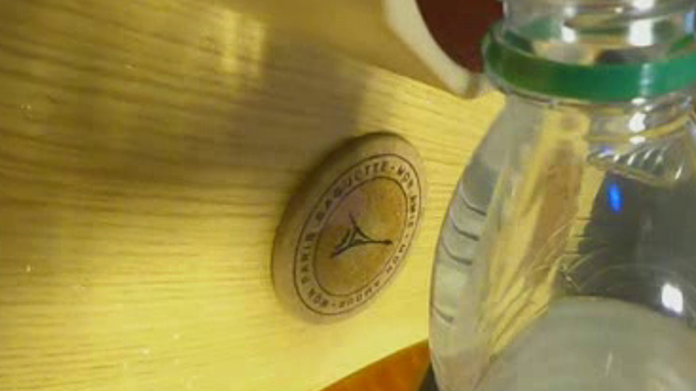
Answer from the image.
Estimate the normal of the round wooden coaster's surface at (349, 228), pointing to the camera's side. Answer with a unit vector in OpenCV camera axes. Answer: (0.76, 0.31, -0.57)
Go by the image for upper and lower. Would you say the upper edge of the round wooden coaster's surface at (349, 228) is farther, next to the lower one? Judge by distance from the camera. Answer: No.
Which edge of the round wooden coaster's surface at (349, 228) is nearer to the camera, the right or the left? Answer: Left.
